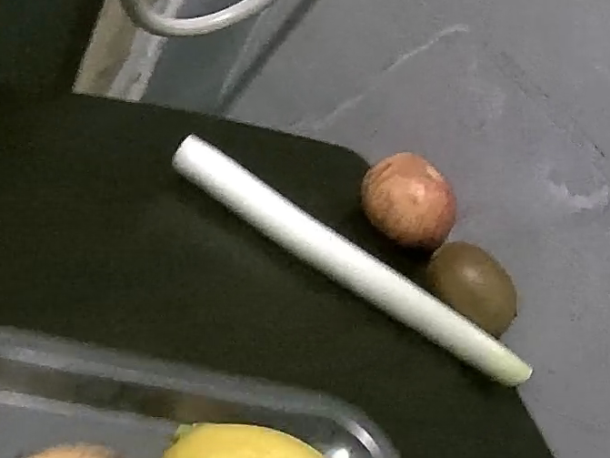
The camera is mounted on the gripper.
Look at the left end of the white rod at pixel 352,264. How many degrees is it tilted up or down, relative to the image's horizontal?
Up by 34°

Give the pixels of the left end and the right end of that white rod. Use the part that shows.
175,154 and 523,384

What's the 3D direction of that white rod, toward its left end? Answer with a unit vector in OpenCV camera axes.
[-0.84, -0.54, -0.03]

